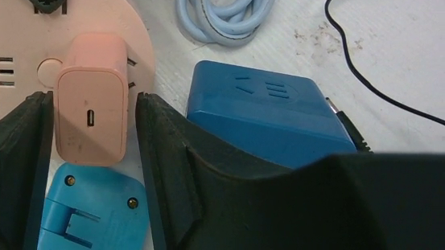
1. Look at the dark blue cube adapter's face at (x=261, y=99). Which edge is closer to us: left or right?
Left
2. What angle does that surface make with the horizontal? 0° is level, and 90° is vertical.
47 deg
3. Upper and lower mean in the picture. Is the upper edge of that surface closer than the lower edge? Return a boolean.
False
